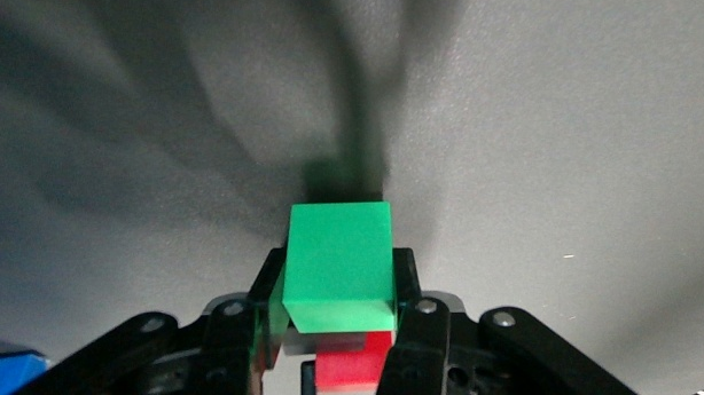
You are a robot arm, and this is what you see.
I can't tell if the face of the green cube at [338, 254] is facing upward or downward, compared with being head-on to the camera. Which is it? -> Upward.
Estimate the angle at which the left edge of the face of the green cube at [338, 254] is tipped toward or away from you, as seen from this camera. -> Away from me by 3°.
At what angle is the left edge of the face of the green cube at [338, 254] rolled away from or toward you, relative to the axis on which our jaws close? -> Toward me by 2°.
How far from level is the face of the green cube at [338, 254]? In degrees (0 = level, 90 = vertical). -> 89°.
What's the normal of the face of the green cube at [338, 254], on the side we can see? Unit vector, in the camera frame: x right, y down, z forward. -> (-0.02, -0.56, -0.83)
